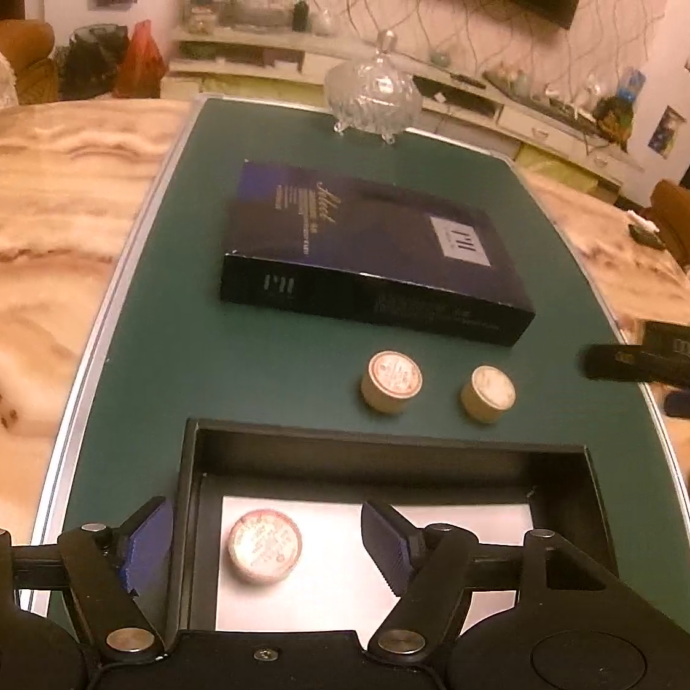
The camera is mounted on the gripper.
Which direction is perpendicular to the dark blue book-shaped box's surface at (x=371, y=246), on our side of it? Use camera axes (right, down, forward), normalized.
[0.27, -0.64, -0.72]
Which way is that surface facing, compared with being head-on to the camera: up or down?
up
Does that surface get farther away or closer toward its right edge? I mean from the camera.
farther away
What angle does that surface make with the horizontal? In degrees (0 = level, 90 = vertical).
1 degree
